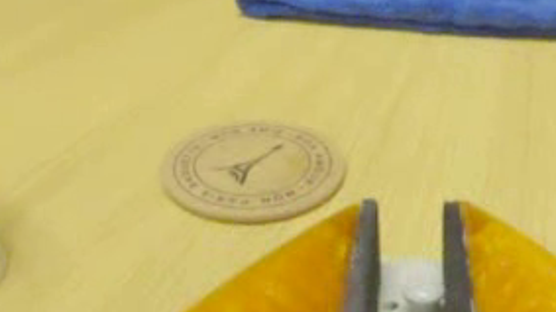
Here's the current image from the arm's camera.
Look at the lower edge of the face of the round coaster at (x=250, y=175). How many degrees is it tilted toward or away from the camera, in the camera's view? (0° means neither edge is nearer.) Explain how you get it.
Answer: Normal (right, down, forward): (-0.07, -0.81, -0.59)
Result: toward the camera by 52°
